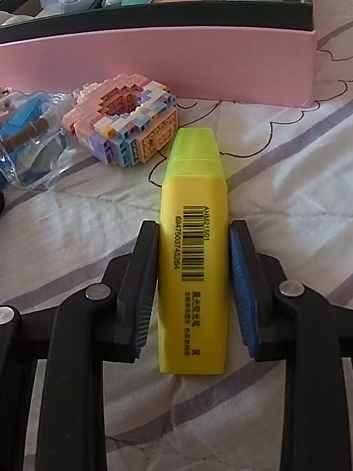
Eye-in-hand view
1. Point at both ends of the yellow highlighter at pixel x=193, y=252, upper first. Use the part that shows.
x=197, y=128 and x=189, y=374
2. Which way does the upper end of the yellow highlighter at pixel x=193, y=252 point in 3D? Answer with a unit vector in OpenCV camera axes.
(0.05, -0.96, 0.29)
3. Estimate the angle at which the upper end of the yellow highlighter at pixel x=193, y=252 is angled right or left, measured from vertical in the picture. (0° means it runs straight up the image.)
2° right
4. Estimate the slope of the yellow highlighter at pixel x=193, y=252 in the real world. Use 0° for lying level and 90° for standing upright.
10°
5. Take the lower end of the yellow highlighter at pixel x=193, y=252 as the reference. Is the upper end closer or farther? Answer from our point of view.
farther
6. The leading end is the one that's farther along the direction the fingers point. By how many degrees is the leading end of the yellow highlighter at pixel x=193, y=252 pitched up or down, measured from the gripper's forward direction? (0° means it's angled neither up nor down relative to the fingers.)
43° up
